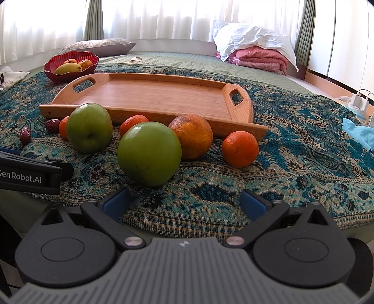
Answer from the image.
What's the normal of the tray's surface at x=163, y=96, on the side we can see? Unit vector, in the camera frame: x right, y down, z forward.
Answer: x=0.11, y=-0.80, z=-0.59
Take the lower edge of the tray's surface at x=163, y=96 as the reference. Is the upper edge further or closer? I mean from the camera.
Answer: Further
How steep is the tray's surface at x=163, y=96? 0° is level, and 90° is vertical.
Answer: 1 deg
